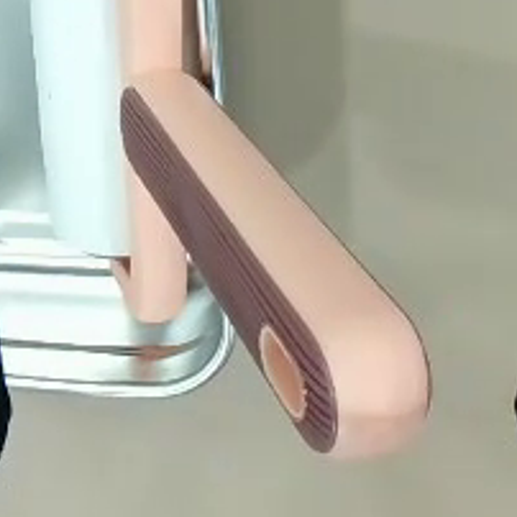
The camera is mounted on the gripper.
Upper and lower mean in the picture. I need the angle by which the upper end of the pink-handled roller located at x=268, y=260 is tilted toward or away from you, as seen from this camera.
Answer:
51° away
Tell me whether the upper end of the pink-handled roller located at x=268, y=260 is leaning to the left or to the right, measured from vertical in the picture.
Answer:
Left
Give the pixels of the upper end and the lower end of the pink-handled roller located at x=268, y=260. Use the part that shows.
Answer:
x=138, y=75 and x=401, y=444
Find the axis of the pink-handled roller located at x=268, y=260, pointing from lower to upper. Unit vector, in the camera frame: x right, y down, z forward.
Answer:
x=-0.39, y=-0.55, z=0.74
